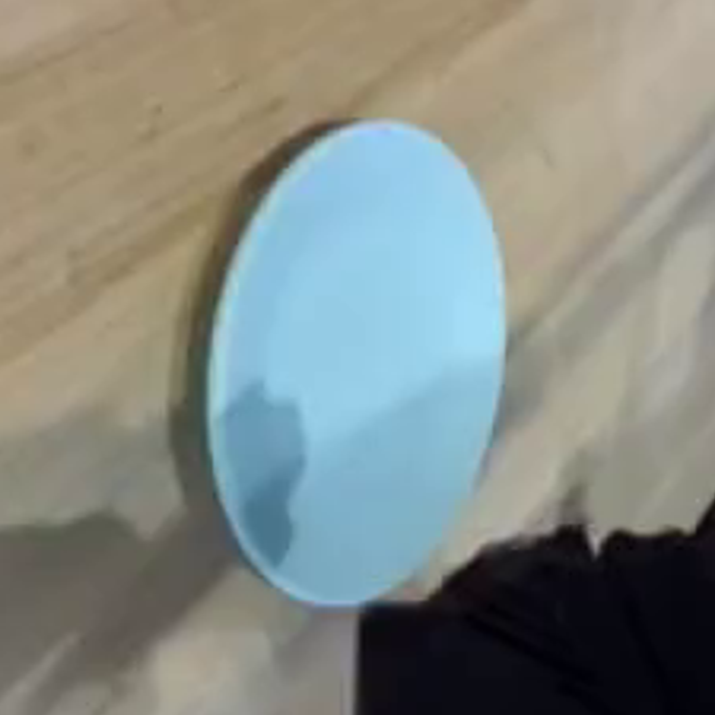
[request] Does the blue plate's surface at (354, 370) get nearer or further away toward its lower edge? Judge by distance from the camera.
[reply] further away
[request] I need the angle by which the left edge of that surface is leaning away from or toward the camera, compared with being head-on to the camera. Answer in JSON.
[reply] {"direction": "toward", "degrees": 52}
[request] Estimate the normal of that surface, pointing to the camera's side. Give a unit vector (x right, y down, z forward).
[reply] x=0.78, y=0.10, z=-0.62
